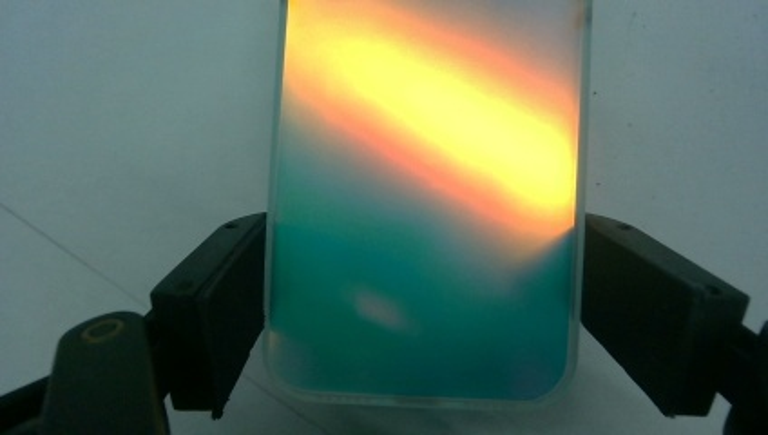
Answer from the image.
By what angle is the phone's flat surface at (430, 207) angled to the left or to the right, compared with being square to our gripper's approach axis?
2 degrees left
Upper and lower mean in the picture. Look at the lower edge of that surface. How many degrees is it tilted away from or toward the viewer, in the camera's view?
3 degrees toward
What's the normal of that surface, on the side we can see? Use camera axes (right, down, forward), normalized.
x=-0.02, y=-0.04, z=-1.00
